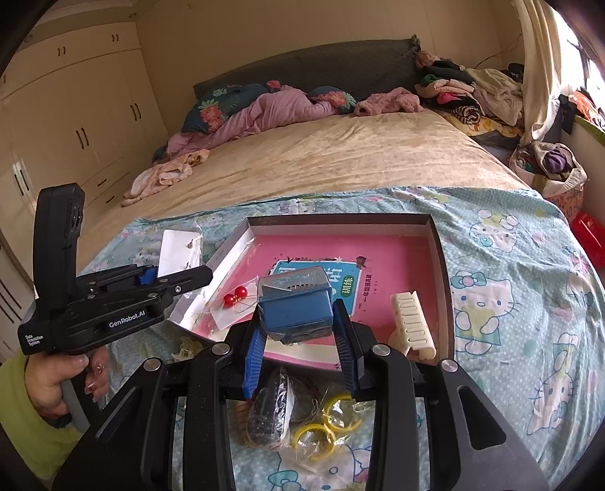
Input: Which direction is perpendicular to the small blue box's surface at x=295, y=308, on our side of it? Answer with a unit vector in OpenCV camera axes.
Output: [0.05, -0.17, -0.98]
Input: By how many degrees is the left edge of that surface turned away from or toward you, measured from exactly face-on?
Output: toward me by 1°
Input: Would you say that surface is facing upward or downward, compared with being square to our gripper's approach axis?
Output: upward
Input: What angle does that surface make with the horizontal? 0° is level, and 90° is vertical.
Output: 44°
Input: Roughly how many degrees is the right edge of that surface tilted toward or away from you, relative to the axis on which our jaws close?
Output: away from me by 2°
